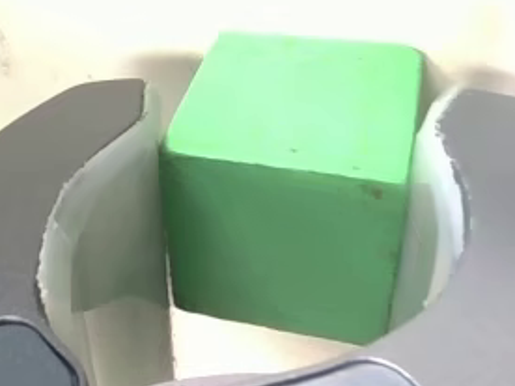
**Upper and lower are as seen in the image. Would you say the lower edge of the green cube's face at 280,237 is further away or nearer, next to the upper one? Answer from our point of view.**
further away

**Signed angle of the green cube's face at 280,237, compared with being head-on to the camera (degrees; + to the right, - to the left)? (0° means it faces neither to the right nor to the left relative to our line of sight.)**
-14

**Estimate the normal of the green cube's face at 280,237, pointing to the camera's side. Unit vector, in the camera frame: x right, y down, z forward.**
[-0.22, 0.53, -0.82]

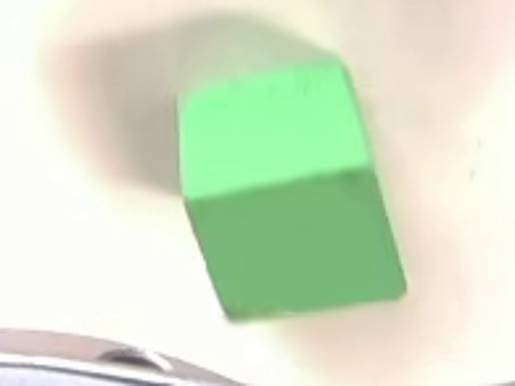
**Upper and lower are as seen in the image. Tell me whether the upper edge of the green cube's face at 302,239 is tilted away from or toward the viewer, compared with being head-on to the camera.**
toward

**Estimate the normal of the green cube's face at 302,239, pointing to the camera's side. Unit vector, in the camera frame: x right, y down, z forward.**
[0.08, 0.58, -0.81]

